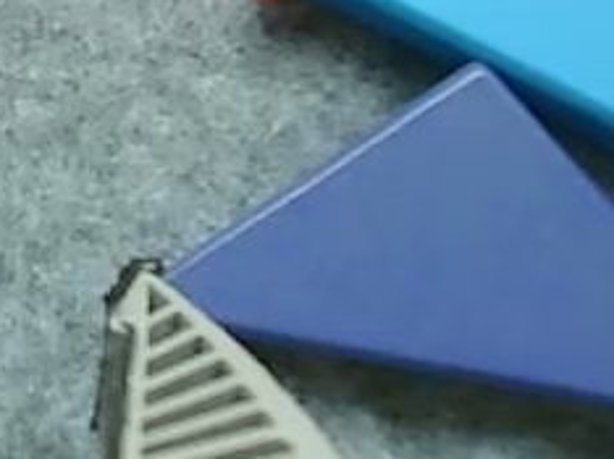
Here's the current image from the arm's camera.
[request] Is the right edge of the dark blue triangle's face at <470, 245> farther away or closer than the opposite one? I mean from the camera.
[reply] farther away
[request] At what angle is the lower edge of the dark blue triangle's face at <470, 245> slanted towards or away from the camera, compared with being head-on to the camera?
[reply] 5 deg towards the camera
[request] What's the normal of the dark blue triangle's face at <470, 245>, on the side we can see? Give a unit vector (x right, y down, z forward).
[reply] [0.20, -0.09, -0.97]
